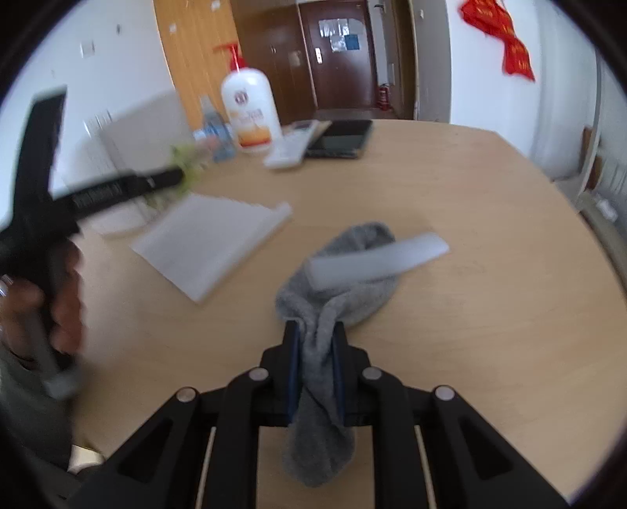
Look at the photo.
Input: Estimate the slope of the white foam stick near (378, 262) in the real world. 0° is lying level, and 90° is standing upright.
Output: 9 deg
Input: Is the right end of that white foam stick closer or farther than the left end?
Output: farther
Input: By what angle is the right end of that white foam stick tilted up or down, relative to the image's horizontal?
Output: 16 deg up
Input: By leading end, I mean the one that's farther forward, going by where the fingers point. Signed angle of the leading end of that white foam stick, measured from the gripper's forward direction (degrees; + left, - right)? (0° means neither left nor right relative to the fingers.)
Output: -74
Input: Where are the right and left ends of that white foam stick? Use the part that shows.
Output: (447, 242) and (307, 281)
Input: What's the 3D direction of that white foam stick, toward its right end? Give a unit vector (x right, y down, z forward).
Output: [0.94, -0.23, 0.24]
